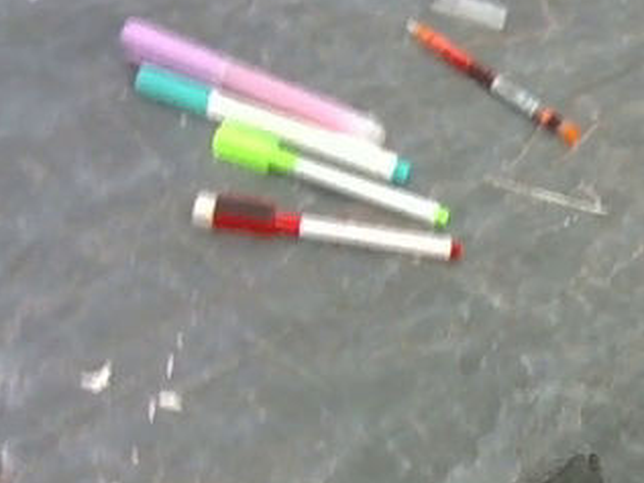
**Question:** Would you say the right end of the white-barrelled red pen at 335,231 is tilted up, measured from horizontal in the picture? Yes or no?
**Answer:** no

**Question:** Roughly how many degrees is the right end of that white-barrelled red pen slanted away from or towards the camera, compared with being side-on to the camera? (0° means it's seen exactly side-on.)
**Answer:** 0°

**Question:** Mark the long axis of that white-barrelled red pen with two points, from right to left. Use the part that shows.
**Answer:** 460,250 and 192,209

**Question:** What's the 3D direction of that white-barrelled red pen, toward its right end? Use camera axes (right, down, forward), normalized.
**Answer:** x=0.99, y=0.13, z=0.00

